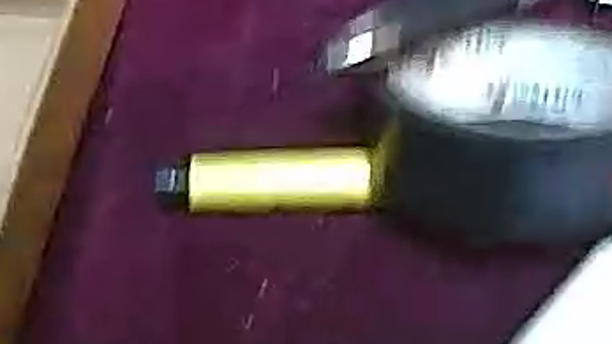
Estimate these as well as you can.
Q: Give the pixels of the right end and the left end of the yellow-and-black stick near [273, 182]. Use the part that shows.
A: [388, 177] and [159, 187]
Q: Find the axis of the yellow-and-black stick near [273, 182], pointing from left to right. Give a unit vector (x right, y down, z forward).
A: [1.00, -0.04, 0.02]
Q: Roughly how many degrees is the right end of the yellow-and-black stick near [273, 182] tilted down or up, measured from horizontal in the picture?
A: Up by 3 deg.
